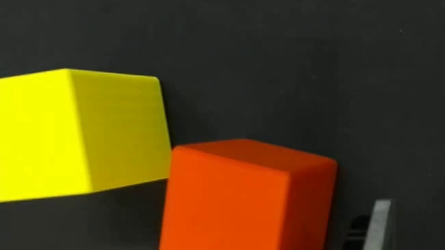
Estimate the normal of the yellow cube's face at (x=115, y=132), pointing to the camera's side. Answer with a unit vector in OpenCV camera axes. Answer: x=0.84, y=-0.11, z=-0.53
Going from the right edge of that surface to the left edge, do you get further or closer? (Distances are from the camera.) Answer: Closer
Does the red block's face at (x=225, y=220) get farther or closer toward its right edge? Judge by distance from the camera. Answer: Closer
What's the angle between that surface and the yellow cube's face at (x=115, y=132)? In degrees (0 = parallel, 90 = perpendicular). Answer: 90°
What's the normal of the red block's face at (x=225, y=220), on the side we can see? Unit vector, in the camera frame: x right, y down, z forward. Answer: x=-0.52, y=0.03, z=-0.85
